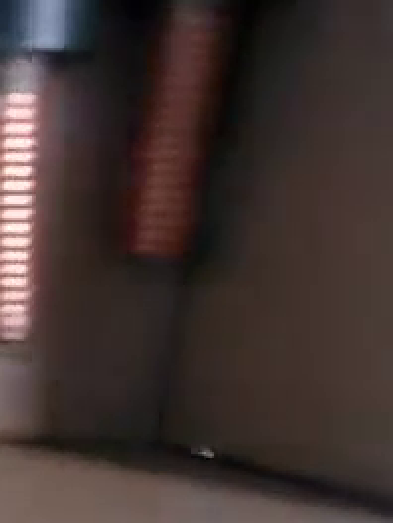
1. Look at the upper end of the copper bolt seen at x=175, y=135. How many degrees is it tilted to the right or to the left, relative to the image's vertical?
right by 9°
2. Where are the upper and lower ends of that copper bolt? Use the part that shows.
x=196, y=0 and x=154, y=258
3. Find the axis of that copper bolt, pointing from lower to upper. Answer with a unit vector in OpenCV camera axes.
[0.12, -0.99, -0.06]
